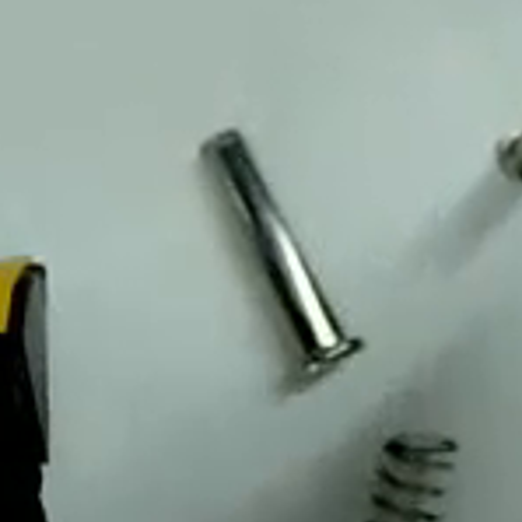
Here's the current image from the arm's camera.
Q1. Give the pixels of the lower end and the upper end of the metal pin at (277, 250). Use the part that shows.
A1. (335, 368) and (223, 131)

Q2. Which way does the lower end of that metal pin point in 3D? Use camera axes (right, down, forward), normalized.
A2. [0.40, 0.90, -0.15]

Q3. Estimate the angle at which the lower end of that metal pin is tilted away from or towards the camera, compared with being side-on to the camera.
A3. 9 degrees towards the camera

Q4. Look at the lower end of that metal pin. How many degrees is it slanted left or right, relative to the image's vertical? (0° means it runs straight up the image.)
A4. 25 degrees right

